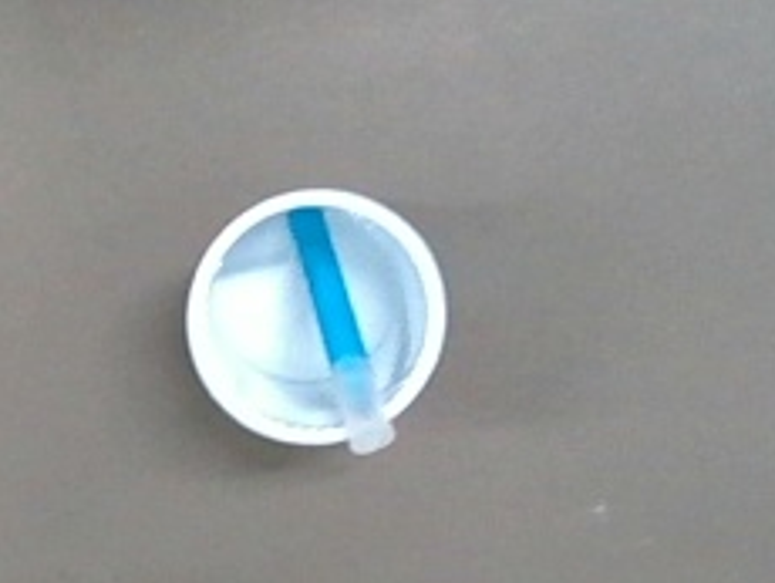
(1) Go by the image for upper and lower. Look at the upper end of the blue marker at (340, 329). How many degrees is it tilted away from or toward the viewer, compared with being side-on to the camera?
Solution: away from the viewer by 46°
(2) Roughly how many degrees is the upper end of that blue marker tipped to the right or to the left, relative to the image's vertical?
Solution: to the left by 16°
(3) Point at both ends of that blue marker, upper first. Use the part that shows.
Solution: (304, 206) and (375, 451)
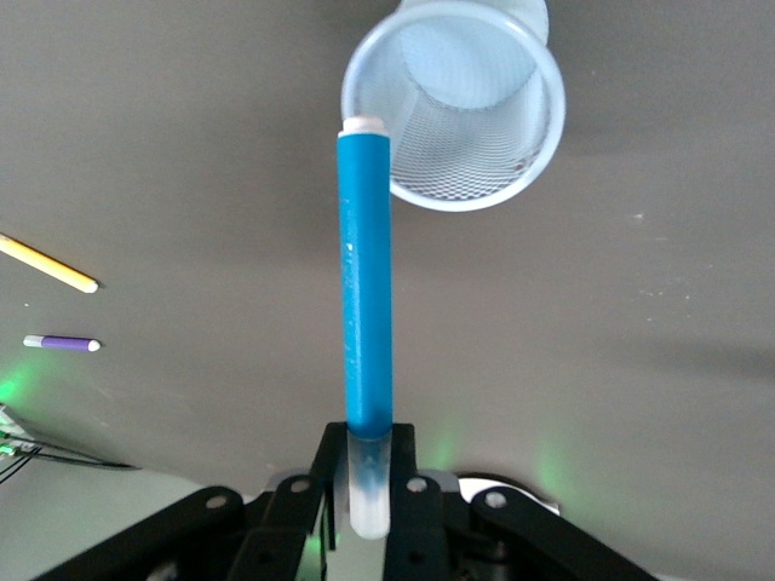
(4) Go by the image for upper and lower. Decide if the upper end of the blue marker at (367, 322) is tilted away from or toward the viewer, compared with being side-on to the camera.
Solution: toward the viewer
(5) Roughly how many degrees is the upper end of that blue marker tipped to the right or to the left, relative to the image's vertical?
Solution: to the left by 1°
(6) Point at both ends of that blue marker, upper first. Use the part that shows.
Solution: (365, 116) and (369, 538)
